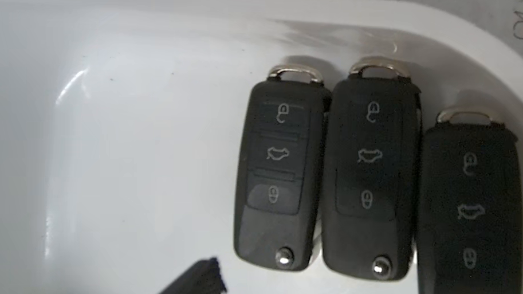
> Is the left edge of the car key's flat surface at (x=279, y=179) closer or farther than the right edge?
Farther
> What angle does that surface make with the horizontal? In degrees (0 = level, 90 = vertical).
5 deg
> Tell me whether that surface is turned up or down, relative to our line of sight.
Down
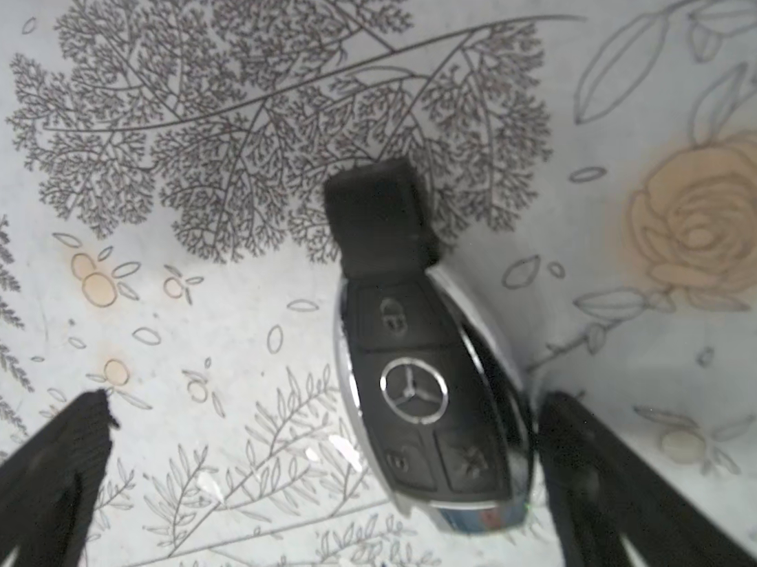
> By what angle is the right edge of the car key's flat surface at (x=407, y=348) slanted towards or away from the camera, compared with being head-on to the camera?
11 deg towards the camera
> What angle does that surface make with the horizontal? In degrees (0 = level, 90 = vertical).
7 deg
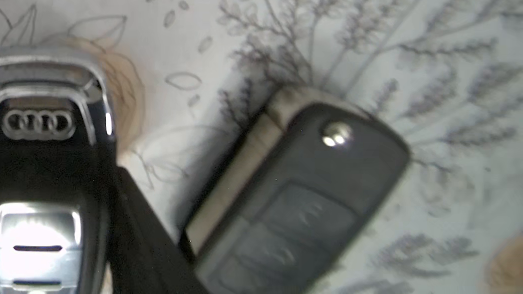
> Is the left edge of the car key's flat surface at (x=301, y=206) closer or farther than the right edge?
Closer
